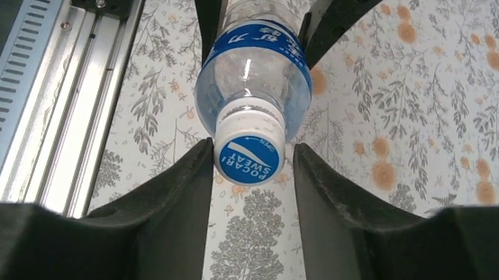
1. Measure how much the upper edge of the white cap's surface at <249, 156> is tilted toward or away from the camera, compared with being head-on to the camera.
33° toward the camera.
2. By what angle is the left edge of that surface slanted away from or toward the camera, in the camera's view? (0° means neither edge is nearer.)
1° toward the camera.
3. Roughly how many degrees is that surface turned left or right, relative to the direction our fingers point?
3° right.
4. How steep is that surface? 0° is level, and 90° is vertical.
46°.
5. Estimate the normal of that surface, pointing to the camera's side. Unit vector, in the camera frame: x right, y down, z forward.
[0.02, 0.51, -0.86]
